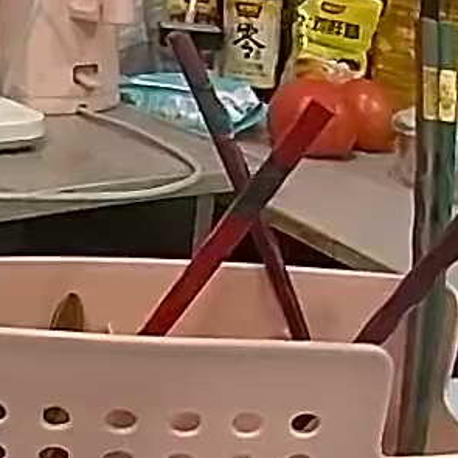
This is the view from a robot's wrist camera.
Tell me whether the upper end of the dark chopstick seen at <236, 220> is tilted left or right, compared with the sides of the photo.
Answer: Right
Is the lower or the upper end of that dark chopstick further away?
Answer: Lower
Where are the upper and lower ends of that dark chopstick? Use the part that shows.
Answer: <324, 104> and <147, 337>
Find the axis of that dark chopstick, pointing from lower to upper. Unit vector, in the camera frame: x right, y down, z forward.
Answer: [0.56, -0.74, -0.36]
